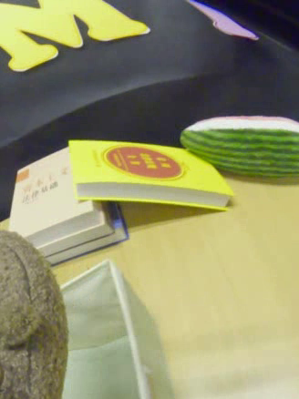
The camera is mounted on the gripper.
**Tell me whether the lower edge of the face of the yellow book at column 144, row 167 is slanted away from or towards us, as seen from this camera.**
Towards

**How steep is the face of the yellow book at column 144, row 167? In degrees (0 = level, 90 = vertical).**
32 deg

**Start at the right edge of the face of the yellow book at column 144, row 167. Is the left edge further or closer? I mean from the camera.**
Closer

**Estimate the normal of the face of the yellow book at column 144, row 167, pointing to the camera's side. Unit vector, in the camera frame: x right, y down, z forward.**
x=0.21, y=-0.79, z=-0.58

